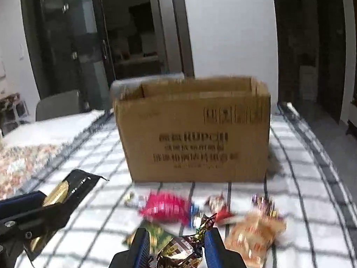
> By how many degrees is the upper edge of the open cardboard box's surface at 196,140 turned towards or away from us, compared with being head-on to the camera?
28° towards us
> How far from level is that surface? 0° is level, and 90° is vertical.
88°
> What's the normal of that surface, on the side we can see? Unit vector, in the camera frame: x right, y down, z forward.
[-0.16, 0.44, -0.88]
